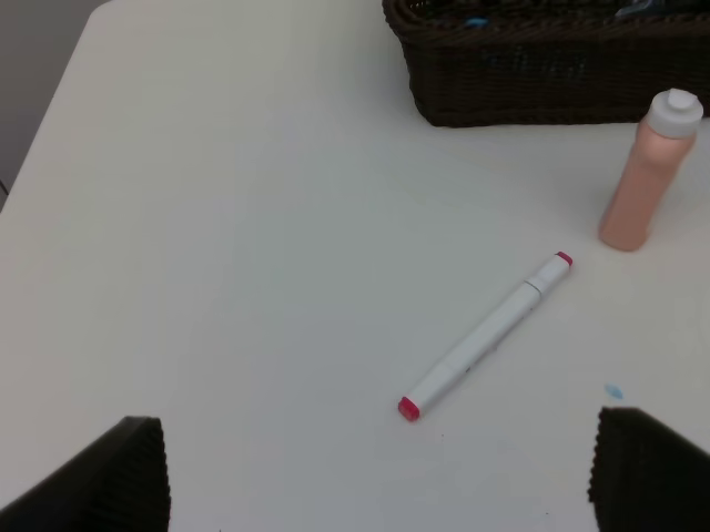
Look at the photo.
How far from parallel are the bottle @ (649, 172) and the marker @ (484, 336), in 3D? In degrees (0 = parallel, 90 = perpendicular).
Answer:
79°
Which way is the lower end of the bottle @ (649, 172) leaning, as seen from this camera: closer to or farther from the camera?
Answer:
Farther from the camera
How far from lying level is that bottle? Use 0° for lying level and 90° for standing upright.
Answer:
80°
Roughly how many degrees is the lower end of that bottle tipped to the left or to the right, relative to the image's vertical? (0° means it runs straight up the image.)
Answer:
To the left by 22°
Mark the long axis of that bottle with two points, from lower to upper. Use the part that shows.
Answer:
(618, 249) and (683, 90)
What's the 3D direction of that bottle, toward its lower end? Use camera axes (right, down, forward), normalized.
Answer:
x=-0.02, y=0.71, z=0.70
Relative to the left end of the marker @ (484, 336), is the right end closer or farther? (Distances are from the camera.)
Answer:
Farther
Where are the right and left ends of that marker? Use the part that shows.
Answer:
(567, 255) and (403, 415)
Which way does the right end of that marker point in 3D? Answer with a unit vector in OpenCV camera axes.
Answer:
x=0.72, y=-0.59, z=0.37
